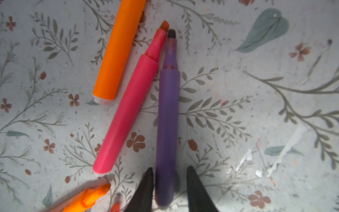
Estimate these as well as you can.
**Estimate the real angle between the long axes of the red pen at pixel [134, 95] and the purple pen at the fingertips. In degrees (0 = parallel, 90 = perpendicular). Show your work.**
Ends: upper [167, 22]; lower [100, 174]
Axis, lower to upper (right, down, forward): [0.46, -0.88, -0.14]
Other ends: upper [171, 29]; lower [164, 208]
Other axis, lower to upper: [0.04, -1.00, -0.06]
Result: 25°

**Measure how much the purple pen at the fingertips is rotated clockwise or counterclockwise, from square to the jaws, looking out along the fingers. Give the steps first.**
Ends: upper [171, 29]; lower [164, 208]
Axis, lower to upper (right, down, forward): [0.04, -1.00, -0.06]
Fingers: [-0.01, -0.45, 0.89]
Result: 3° clockwise

